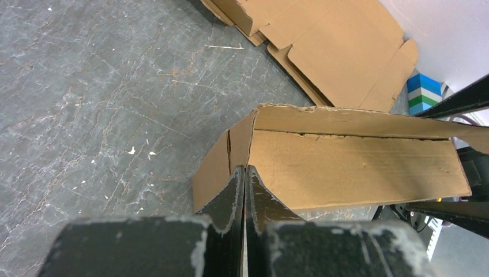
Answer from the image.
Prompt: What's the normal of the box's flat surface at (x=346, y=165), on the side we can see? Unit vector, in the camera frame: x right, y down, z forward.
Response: x=0.32, y=-0.30, z=-0.90

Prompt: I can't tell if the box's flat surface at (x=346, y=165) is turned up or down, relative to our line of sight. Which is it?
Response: Up

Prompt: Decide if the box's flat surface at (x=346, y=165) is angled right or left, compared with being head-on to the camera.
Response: Right

